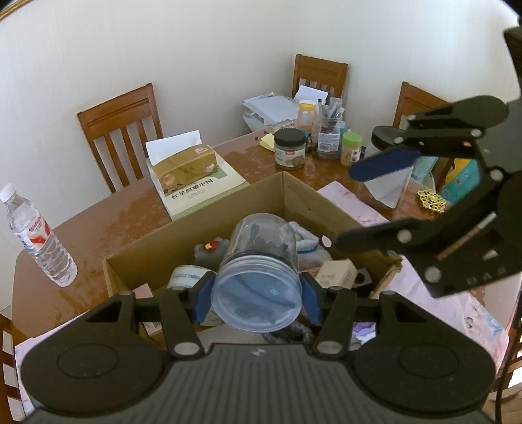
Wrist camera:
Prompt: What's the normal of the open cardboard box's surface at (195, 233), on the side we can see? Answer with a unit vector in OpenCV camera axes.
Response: (0.57, 0.52, -0.64)

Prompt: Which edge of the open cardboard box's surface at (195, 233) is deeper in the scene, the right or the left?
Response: right

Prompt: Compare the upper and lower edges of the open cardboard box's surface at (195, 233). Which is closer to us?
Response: upper

